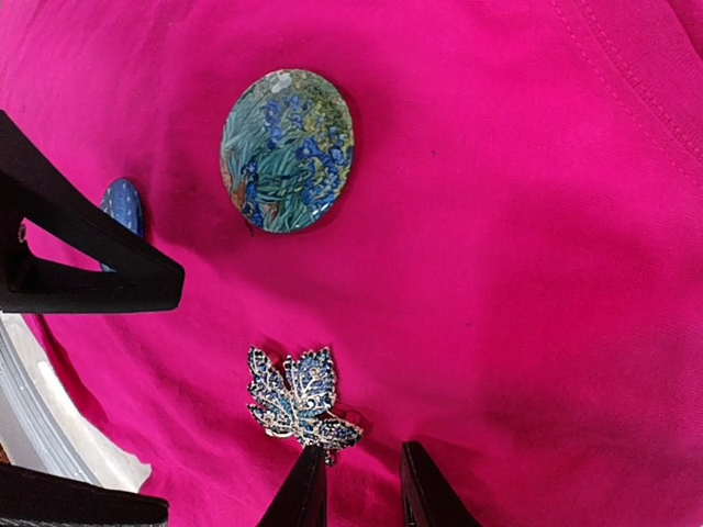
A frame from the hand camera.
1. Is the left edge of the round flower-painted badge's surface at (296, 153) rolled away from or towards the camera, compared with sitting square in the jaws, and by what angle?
19 degrees away
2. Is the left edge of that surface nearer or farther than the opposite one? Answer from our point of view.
farther
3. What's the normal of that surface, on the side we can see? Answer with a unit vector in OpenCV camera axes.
x=-0.34, y=0.16, z=-0.93
